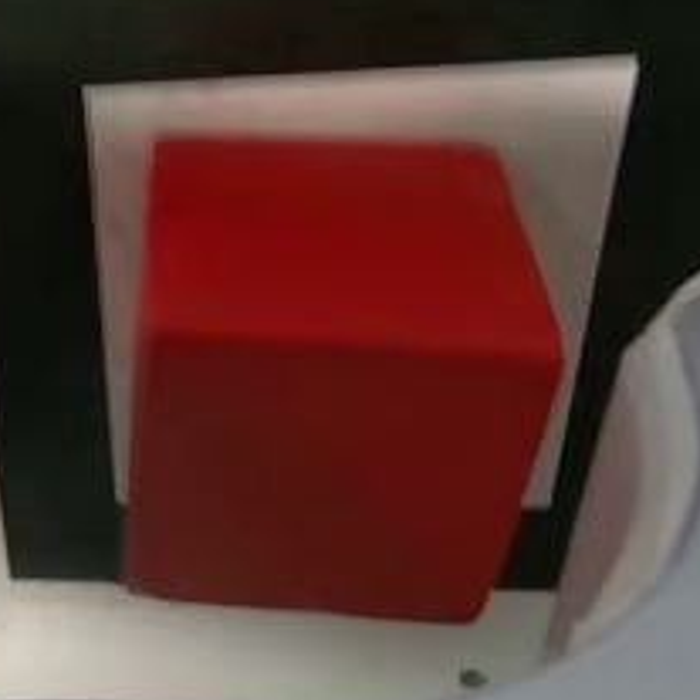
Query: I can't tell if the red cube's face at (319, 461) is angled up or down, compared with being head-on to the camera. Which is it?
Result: down
